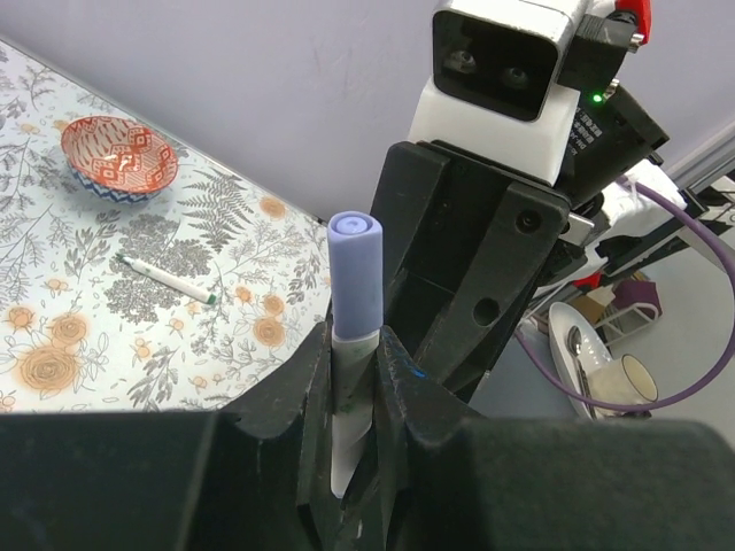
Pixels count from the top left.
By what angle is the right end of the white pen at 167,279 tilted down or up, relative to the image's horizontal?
Down by 25°
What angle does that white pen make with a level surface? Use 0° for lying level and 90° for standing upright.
3°
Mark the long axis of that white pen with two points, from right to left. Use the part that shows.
215,301 and 115,255
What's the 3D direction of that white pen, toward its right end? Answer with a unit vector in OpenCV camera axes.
(0.81, 0.45, 0.38)
